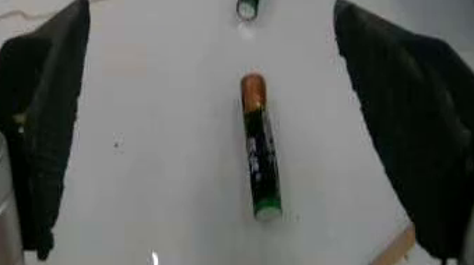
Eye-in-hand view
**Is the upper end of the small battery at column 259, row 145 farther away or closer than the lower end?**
Farther away

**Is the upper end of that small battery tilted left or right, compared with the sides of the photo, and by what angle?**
Left by 6 deg

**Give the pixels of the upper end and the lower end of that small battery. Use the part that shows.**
column 251, row 73 and column 268, row 220

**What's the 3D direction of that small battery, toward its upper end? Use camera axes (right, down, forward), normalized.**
(-0.09, -0.87, 0.48)

